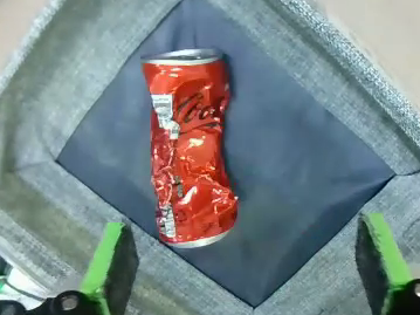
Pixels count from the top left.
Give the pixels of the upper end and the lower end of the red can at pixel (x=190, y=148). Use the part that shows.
(x=183, y=49) and (x=198, y=246)
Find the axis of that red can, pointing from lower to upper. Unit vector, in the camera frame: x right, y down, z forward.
x=-0.06, y=-0.93, z=-0.36
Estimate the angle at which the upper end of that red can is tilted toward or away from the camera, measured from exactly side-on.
21° toward the camera
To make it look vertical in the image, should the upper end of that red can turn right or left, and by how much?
turn it 4° right
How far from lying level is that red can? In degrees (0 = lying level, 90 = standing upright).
3°
